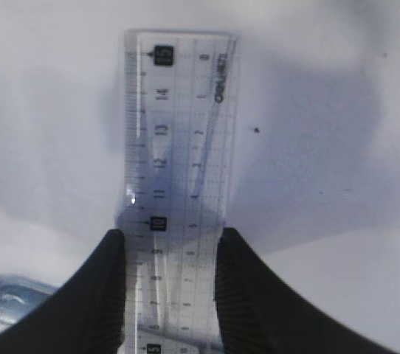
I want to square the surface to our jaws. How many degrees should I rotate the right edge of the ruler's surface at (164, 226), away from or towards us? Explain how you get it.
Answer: Normal (right, down, forward): (0.08, 0.46, -0.89)
Line between the fingertips: (0.99, -0.01, 0.10)
Result: Turn it 1° away from us.
